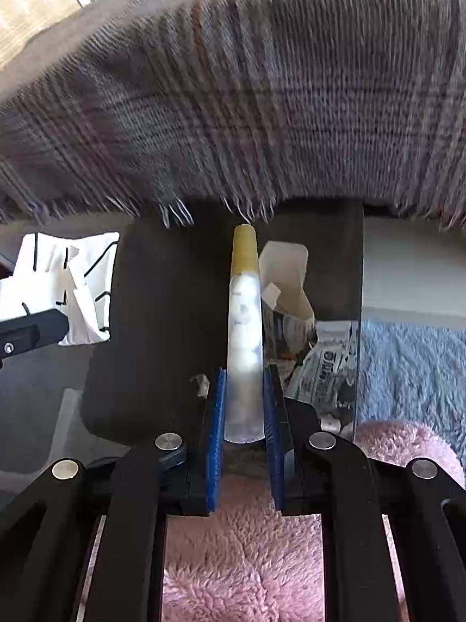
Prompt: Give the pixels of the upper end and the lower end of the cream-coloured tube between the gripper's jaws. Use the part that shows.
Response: (243, 225) and (245, 443)

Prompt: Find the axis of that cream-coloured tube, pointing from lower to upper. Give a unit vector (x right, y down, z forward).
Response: (0.01, -0.86, 0.51)

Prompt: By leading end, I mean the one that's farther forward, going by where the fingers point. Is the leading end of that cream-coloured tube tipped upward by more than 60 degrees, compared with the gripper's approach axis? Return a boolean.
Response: false

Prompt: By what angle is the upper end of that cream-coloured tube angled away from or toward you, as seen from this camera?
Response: away by 30 degrees

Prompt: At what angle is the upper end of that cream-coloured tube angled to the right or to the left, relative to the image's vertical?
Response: 0 degrees

